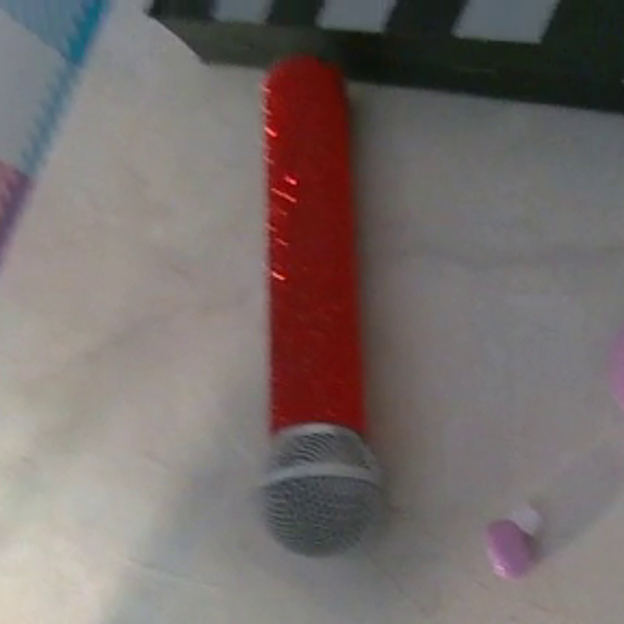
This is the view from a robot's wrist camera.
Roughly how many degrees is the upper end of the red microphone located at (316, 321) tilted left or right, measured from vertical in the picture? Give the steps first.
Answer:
Ends: upper (301, 57); lower (328, 555)
Result: Left by 3°.
